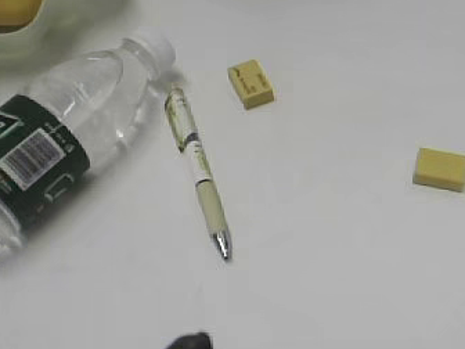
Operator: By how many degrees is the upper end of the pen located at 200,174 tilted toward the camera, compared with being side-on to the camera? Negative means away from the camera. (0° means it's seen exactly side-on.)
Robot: -40
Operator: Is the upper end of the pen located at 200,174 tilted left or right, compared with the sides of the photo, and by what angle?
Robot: Left by 20°.
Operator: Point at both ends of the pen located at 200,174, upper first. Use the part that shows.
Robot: 169,87 and 230,259
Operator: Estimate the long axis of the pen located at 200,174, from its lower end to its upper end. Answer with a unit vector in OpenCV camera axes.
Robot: (-0.28, -0.73, 0.62)
